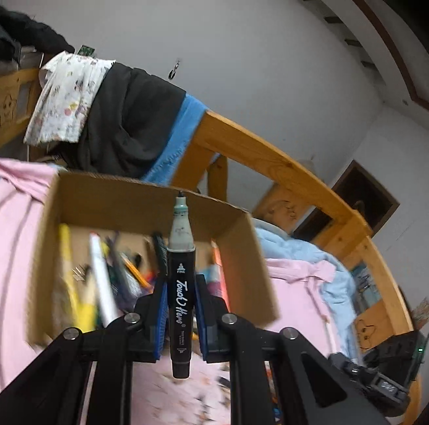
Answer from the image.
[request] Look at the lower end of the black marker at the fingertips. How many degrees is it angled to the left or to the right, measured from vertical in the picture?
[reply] 0°
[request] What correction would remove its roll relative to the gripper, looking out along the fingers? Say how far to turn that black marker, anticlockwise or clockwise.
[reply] 0°
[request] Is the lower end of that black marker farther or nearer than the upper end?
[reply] Farther
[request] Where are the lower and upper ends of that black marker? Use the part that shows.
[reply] x=180, y=378 and x=181, y=191
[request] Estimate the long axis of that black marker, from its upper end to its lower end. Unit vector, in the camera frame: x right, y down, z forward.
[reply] (-0.02, 1.00, 0.08)
